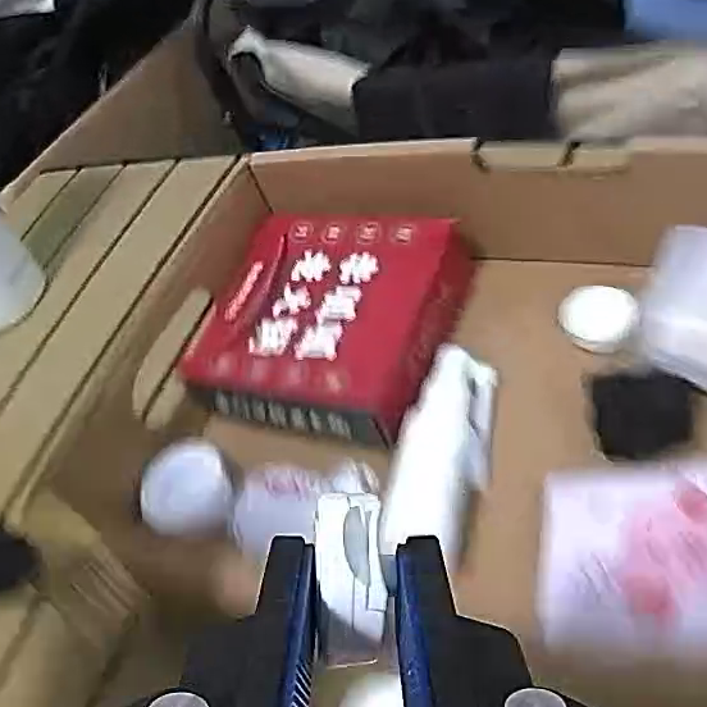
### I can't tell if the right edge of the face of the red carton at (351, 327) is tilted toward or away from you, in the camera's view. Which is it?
Toward.

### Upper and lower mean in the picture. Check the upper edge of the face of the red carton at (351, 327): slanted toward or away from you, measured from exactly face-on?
Away.

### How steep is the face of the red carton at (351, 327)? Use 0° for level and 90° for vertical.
1°.

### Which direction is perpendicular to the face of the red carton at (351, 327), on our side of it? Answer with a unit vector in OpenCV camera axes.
x=-0.34, y=-0.62, z=-0.71

